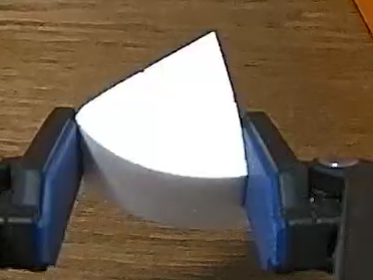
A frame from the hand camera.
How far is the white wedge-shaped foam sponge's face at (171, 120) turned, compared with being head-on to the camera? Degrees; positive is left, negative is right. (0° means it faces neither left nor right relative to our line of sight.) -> 1
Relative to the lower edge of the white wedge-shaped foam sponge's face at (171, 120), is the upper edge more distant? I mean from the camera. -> Yes.
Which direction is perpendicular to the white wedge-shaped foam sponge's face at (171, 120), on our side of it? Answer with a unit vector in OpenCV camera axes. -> [-0.01, -0.72, -0.69]
